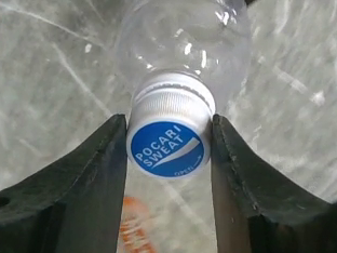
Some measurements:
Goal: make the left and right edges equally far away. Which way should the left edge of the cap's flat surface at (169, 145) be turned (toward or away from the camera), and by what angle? turn it toward the camera by 3°
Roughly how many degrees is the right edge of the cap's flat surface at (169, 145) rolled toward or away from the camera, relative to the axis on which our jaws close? 0°
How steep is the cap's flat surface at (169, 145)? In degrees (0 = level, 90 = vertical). 26°
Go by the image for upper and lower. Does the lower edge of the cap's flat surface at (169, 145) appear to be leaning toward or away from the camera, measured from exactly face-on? away
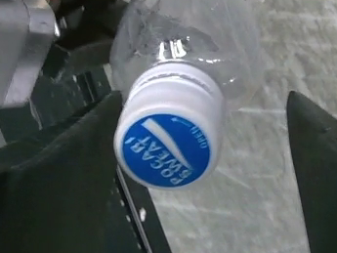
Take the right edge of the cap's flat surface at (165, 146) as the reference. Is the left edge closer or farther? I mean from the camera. farther
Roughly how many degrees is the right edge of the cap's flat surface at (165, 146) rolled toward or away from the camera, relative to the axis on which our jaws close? toward by 1°
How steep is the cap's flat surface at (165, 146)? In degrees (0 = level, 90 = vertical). 14°
